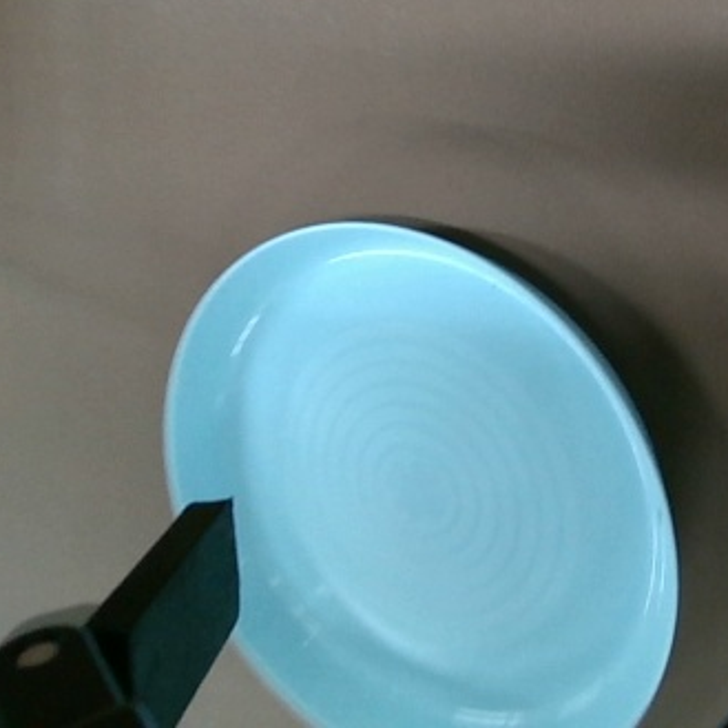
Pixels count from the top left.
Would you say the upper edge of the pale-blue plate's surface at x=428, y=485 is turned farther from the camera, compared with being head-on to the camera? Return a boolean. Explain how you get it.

Normal (right, down, forward): x=-0.58, y=0.33, z=-0.74
Result: false

